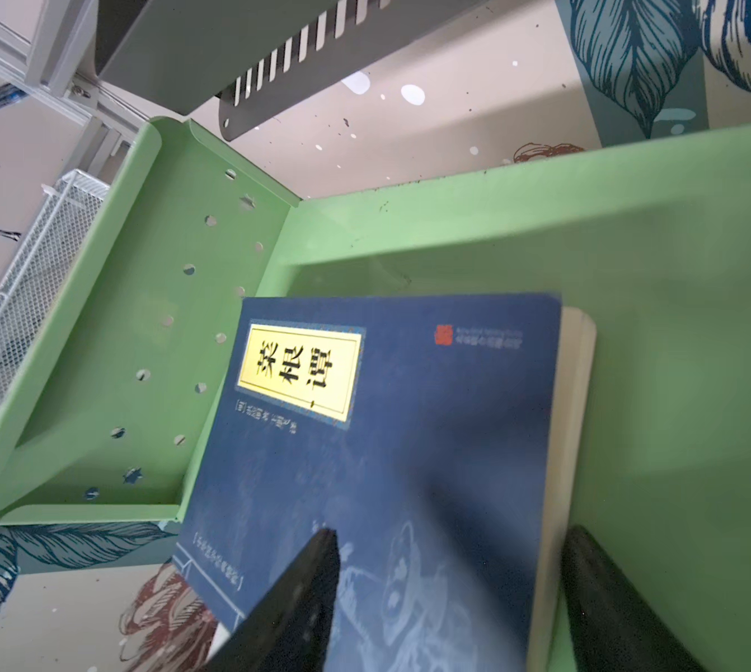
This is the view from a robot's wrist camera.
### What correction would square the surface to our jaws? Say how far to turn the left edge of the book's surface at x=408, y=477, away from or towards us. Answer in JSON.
{"turn": "towards", "degrees": 37}

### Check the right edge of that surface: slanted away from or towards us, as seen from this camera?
towards

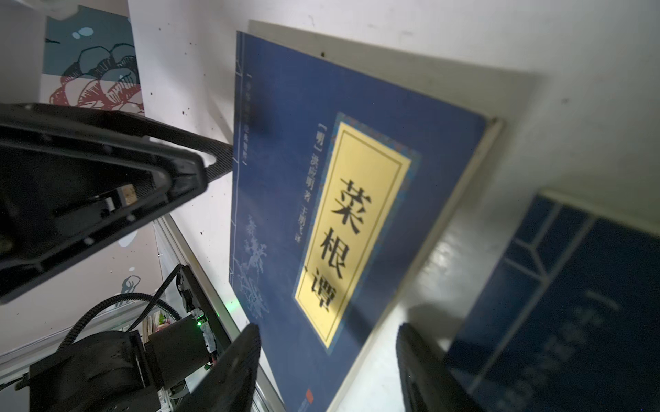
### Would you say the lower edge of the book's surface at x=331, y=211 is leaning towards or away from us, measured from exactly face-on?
away

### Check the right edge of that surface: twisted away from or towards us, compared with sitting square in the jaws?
towards

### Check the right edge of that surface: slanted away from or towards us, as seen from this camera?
towards

